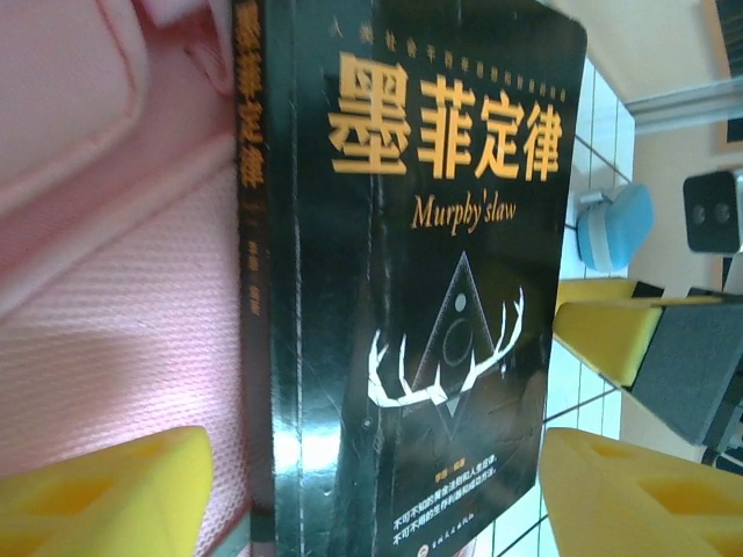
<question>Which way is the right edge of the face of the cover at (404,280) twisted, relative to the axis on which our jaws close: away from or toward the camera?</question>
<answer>Away</answer>
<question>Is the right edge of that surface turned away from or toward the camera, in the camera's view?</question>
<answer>Away</answer>
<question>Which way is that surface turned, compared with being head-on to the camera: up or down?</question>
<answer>Down</answer>
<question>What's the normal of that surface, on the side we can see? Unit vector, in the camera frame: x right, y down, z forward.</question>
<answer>(0.67, 0.17, -0.73)</answer>
